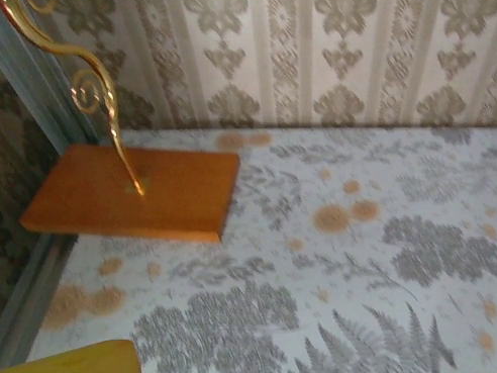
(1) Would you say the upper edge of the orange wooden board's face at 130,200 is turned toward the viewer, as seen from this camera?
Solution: No
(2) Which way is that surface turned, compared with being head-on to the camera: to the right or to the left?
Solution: To the left
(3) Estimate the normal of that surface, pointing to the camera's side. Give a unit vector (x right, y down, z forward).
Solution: x=-0.11, y=-0.66, z=-0.75
